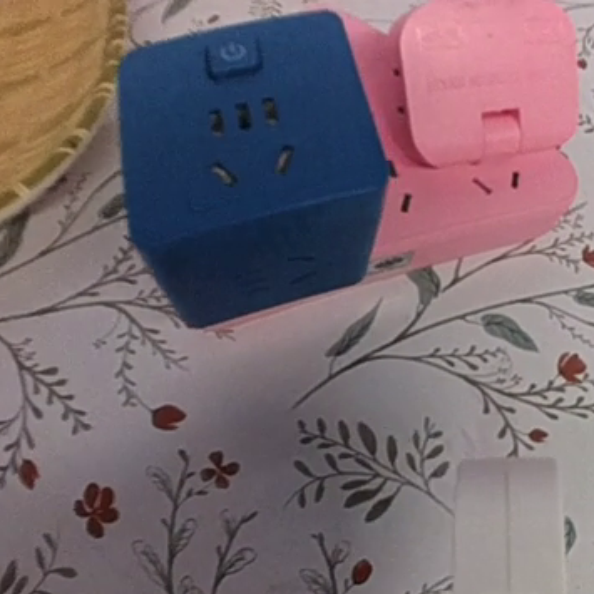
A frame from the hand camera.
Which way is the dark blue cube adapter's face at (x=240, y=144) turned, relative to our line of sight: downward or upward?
Up
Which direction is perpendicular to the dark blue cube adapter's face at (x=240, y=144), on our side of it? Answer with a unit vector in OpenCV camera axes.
x=-0.03, y=-0.32, z=-0.95
